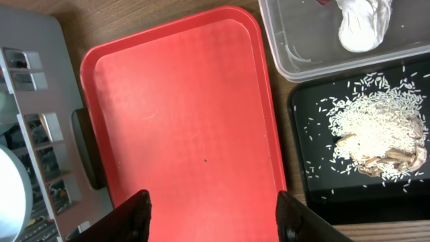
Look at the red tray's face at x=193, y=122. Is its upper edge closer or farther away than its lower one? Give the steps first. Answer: Normal (right, down, forward): (-0.24, 0.16, -0.96)
Result: closer
